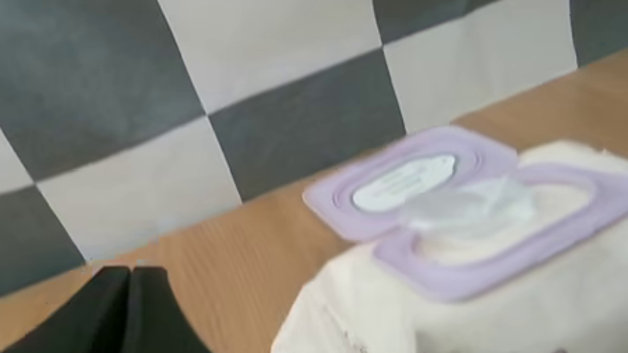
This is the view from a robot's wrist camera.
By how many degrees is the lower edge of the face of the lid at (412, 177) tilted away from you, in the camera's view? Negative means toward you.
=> -57
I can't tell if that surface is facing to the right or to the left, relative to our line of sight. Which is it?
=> Left
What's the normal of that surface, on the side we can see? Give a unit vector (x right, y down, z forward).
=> (-0.27, -0.82, -0.50)
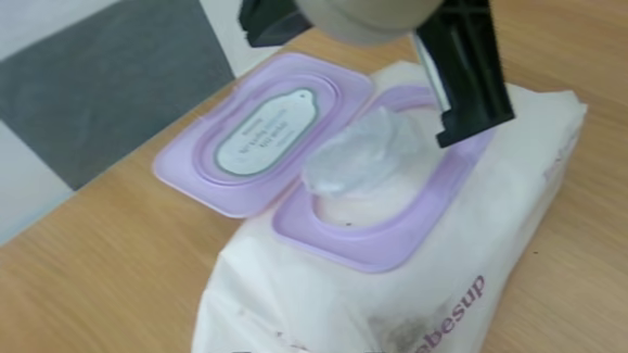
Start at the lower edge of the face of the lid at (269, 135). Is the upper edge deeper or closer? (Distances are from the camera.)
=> Deeper
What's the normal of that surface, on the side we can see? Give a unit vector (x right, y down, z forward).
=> (-0.22, -0.67, -0.70)
